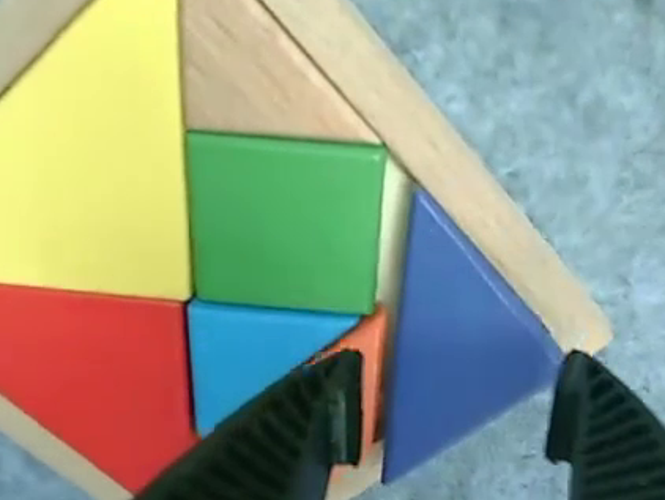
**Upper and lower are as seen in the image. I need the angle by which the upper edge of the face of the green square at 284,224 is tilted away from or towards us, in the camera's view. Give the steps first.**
Normal (right, down, forward): [-0.14, 0.48, -0.87]
Result: 27 degrees towards

